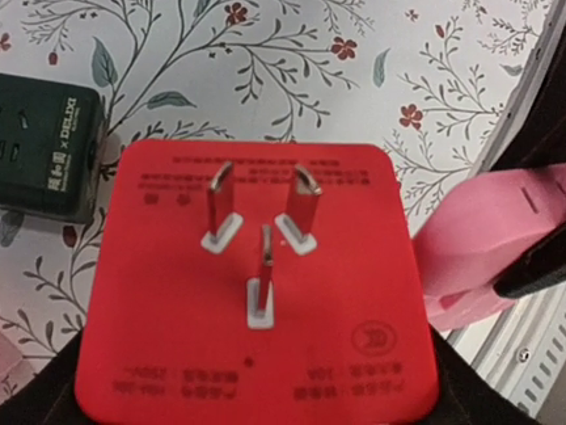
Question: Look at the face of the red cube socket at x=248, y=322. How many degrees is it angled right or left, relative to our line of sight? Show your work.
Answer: Normal (right, down, forward): x=0.10, y=-0.50, z=-0.86
Result: right by 2°

